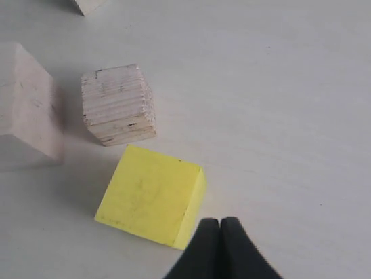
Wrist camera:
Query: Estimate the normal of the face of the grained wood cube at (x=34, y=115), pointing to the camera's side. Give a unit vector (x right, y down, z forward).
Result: [0.98, 0.10, -0.17]
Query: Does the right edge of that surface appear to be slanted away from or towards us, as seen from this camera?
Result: Away.
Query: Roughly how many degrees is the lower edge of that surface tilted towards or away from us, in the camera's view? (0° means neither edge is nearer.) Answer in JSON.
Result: {"direction": "away", "degrees": 8}
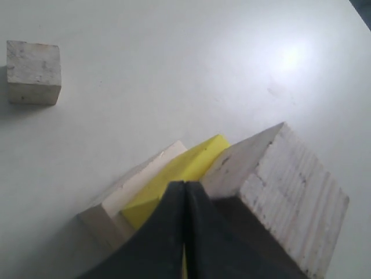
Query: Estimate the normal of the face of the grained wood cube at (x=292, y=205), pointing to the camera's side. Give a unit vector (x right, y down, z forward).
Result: [0.48, -0.29, -0.83]
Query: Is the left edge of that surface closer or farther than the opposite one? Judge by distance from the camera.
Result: Closer.
